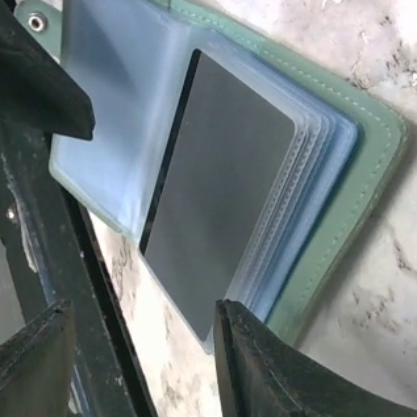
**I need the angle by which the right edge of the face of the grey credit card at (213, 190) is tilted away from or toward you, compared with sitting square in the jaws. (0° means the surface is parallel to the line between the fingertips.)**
Toward me by 57°.

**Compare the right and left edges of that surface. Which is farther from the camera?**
The left edge.

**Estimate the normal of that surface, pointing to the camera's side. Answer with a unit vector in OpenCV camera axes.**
x=-0.80, y=0.09, z=-0.60

